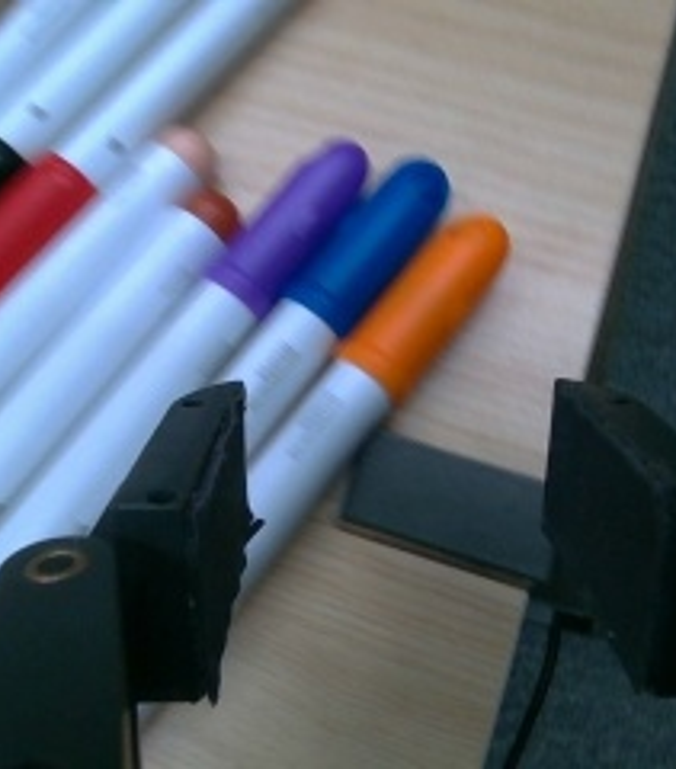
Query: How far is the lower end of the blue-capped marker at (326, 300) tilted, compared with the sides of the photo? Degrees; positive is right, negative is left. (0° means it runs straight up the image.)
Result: -39
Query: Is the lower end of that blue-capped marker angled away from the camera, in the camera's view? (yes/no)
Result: No
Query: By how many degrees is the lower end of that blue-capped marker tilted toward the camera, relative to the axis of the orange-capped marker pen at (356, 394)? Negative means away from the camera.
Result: 0
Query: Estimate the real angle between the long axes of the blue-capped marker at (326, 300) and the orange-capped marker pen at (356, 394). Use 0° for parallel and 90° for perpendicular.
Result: 1°
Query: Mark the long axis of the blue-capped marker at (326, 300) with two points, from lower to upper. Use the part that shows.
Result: (221, 430) and (435, 166)
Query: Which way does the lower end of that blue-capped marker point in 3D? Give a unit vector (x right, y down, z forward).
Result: x=-0.58, y=0.76, z=-0.29
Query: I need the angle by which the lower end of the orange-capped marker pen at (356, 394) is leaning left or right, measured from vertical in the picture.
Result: 38° left
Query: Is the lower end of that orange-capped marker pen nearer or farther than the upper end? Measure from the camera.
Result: Nearer
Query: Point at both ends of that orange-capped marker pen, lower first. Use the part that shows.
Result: (219, 570) and (492, 217)
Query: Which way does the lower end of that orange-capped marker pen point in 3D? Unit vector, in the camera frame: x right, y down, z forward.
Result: x=-0.59, y=0.75, z=-0.29
